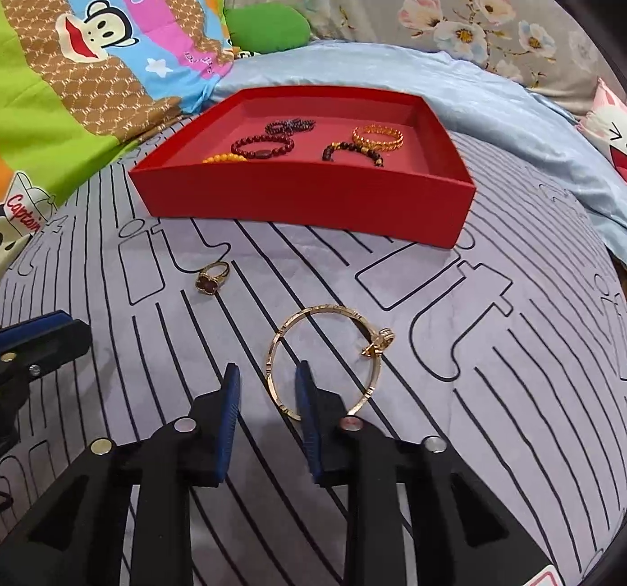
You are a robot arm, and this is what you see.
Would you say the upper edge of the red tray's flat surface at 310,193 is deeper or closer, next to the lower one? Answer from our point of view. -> Closer
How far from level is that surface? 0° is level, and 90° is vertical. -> 88°
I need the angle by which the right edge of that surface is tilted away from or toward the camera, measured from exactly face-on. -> Toward by 14°
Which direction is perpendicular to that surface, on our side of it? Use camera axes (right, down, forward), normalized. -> x=-0.22, y=0.81, z=-0.54
